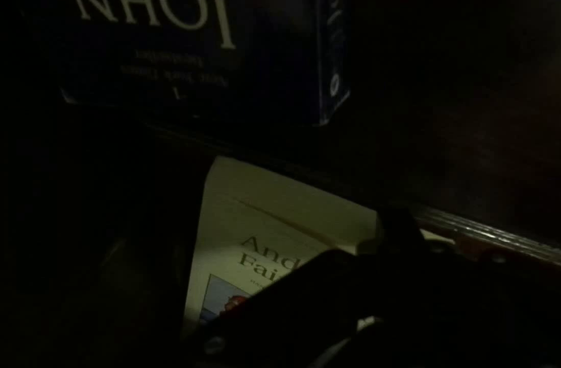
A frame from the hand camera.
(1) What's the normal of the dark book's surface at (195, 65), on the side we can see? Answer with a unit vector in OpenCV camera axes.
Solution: [-0.30, 0.67, -0.68]
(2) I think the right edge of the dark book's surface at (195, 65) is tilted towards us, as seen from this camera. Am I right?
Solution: yes
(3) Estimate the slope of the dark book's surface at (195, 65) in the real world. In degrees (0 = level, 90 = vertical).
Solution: 2°
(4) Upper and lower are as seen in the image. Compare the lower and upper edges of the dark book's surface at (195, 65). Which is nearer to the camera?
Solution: upper
